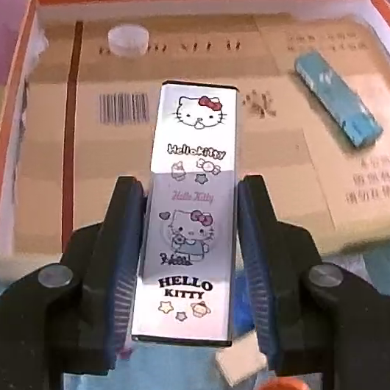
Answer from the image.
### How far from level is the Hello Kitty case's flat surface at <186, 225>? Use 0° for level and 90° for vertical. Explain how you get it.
Normal (right, down, forward): (0.12, -0.33, -0.94)
Up: (0.06, -0.54, -0.84)
Result: 14°

